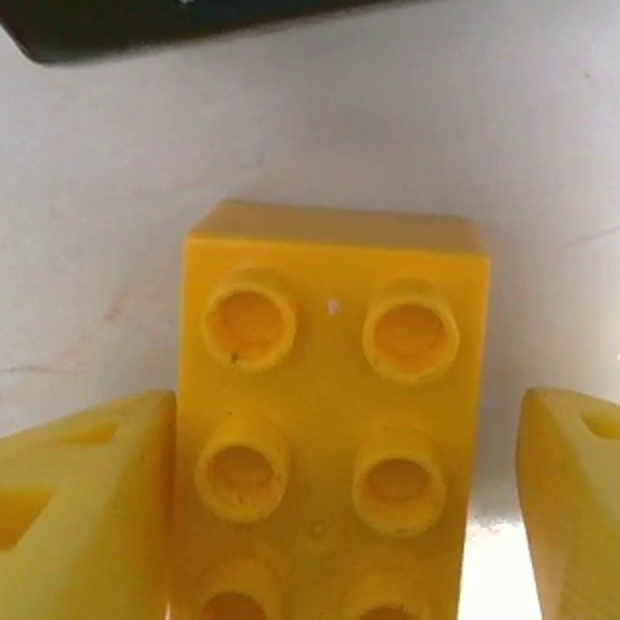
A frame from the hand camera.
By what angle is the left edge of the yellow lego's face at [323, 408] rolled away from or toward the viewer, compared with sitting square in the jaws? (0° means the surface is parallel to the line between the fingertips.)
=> 0°
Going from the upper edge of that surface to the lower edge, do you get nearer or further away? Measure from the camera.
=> Further away
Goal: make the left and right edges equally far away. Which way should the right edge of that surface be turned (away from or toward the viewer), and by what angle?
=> Turn it 2° away from the viewer
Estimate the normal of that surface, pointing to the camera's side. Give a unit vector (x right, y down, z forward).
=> (-0.05, 0.27, -0.96)
